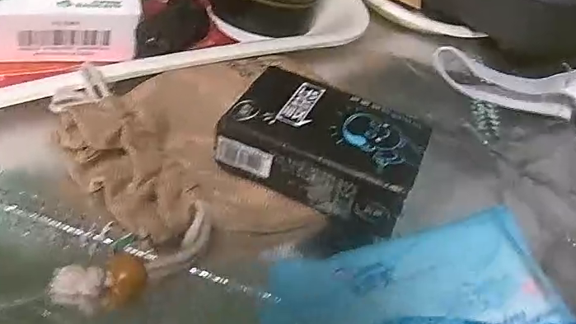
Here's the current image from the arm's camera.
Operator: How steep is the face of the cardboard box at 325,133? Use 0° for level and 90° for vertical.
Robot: 6 deg
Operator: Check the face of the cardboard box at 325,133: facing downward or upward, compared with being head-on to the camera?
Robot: Up
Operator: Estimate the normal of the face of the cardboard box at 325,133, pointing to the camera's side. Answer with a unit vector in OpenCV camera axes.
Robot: [0.21, -0.77, -0.61]
